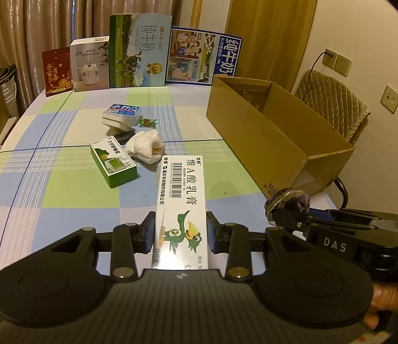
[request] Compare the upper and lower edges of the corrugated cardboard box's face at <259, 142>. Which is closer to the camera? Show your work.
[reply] Normal (right, down, forward): [-0.92, 0.17, -0.36]
Result: upper
